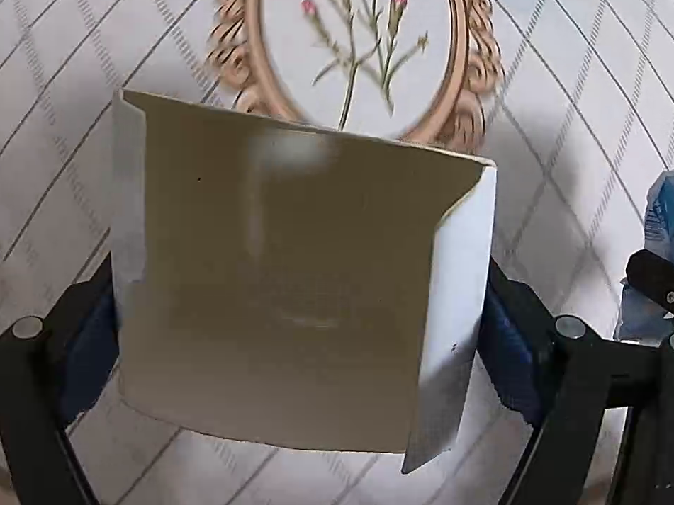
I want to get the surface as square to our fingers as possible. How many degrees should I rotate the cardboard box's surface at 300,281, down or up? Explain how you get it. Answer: Normal (right, down, forward): x=0.03, y=0.24, z=-0.97
Fingers: x=-0.09, y=-0.54, z=0.84
Result: turn it 19 degrees down
